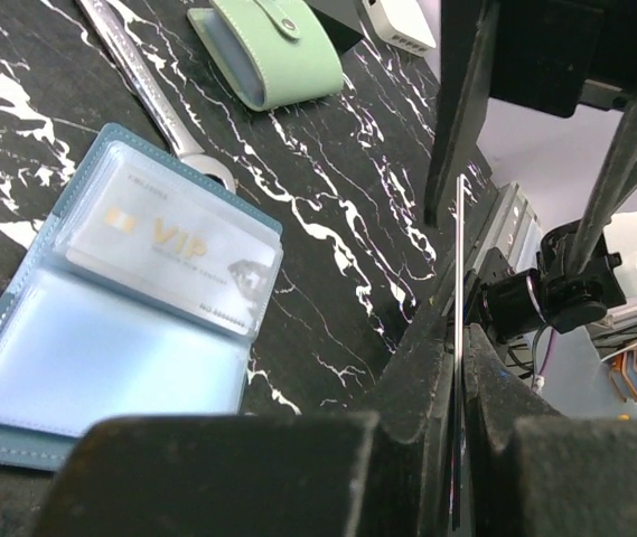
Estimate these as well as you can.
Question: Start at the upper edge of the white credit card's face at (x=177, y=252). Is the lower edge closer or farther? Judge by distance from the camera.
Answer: closer

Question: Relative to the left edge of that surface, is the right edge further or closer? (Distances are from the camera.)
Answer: further

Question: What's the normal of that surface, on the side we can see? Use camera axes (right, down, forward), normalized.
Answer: [0.63, -0.25, -0.74]

